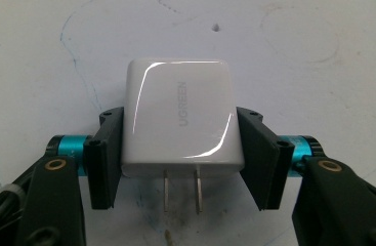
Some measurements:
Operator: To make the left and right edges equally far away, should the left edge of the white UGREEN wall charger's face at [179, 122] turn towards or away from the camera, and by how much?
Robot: turn it away from the camera by 6 degrees
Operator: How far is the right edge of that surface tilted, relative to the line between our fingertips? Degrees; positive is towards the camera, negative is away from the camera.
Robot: 0
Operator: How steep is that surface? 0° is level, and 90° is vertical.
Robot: 2 degrees
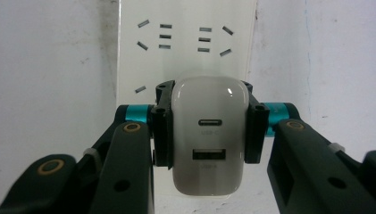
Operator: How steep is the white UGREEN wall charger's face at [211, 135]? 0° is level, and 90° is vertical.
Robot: 2 degrees
